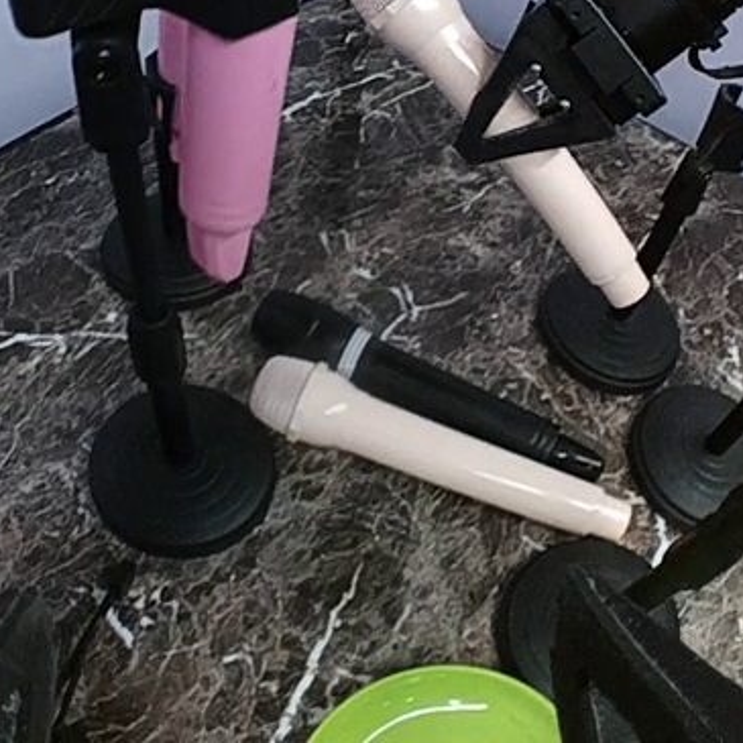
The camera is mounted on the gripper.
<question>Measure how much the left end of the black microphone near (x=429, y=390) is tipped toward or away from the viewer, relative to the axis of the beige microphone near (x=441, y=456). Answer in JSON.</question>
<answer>{"direction": "away", "degrees": 4}</answer>
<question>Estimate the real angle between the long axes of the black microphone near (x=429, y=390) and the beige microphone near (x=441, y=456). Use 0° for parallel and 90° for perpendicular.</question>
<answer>6°</answer>
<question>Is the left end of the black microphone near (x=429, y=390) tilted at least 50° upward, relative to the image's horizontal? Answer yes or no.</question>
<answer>no</answer>
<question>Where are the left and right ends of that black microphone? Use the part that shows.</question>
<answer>(x=258, y=305) and (x=601, y=472)</answer>
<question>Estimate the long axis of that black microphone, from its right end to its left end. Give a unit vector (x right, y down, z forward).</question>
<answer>(-0.89, -0.44, 0.07)</answer>
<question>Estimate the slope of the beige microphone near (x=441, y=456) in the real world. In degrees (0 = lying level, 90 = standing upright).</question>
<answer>6°</answer>
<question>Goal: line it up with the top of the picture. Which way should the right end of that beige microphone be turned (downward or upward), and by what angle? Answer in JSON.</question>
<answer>{"turn": "up", "degrees": 22}</answer>
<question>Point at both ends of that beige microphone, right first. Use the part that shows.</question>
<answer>(x=627, y=526) and (x=256, y=380)</answer>
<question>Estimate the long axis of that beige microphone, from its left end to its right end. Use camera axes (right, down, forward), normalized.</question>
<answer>(0.92, 0.38, 0.01)</answer>
